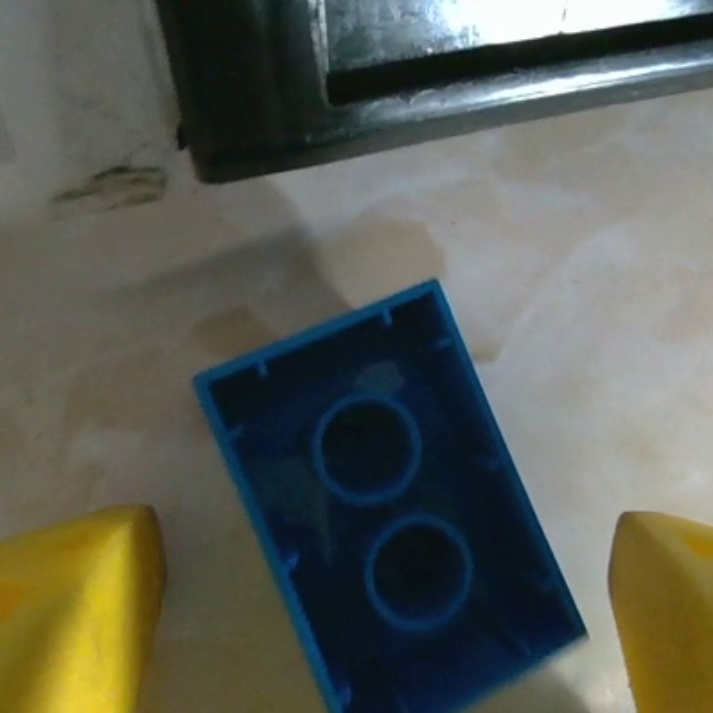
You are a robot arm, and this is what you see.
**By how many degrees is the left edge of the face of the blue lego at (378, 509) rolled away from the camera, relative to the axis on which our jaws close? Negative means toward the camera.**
-9

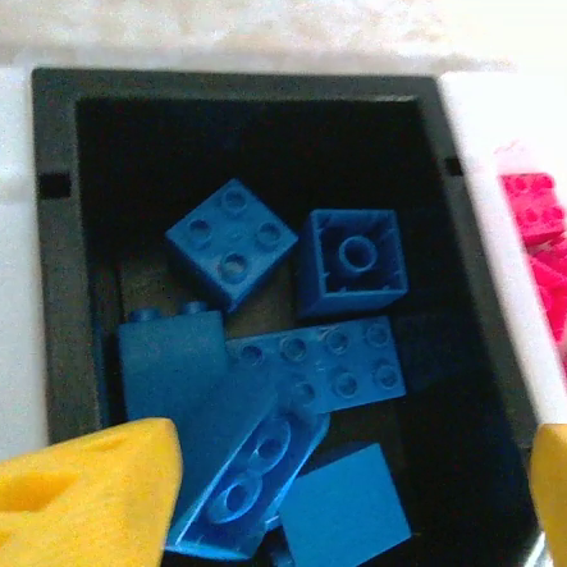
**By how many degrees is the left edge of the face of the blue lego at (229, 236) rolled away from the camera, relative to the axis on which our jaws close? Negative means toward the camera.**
-18

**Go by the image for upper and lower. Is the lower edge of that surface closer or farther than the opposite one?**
closer

